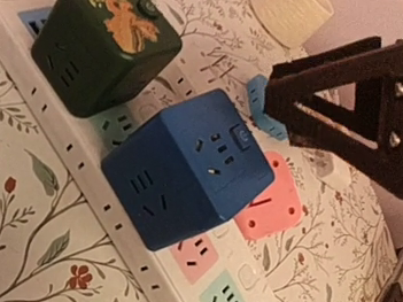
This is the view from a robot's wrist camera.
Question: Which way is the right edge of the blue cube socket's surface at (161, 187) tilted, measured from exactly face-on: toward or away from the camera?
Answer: Toward.

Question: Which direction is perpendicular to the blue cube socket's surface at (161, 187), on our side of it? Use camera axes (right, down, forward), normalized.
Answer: (-0.52, 0.32, -0.79)

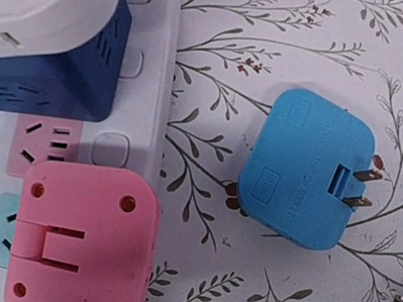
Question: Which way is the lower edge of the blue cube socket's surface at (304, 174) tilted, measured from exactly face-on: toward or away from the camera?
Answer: Toward.

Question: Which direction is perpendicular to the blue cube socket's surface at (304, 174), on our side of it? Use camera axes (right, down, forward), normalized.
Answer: (0.00, -0.24, -0.97)

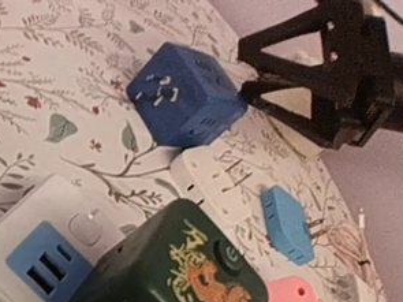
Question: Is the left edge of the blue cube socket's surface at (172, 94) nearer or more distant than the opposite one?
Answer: More distant.

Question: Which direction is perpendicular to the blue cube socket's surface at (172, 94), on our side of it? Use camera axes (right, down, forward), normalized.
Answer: (-0.55, -0.01, -0.83)

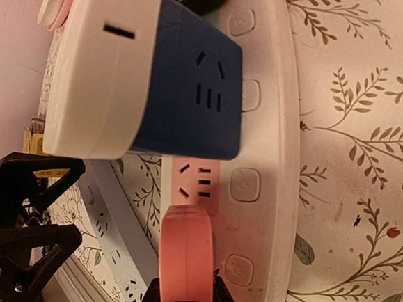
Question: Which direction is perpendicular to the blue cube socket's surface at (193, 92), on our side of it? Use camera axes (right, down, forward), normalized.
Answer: (0.79, 0.06, -0.62)

